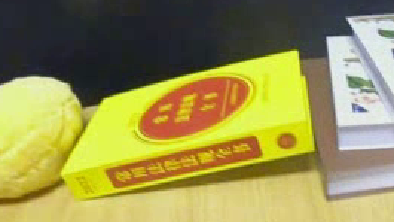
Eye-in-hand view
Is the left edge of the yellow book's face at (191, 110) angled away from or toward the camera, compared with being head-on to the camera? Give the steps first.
Normal (right, down, forward): x=-0.33, y=-0.82, z=-0.46
Result: away

